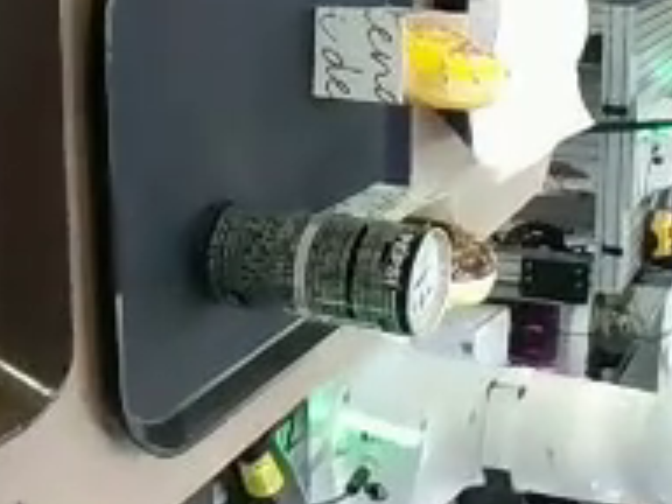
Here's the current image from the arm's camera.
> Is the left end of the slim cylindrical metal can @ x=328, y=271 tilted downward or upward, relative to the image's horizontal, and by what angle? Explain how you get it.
Ends: left x=206, y=253; right x=451, y=287
Result: 8 degrees up
